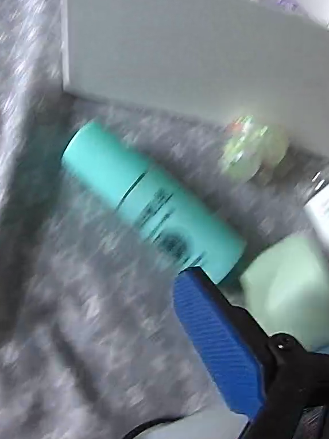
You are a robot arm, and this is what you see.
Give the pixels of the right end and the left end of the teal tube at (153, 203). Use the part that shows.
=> (232, 269) and (71, 139)
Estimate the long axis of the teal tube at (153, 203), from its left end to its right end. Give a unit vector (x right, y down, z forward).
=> [0.78, 0.62, -0.09]
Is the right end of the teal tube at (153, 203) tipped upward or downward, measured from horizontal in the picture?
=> downward
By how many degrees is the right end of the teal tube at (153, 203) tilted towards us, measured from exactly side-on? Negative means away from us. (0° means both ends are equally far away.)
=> 9
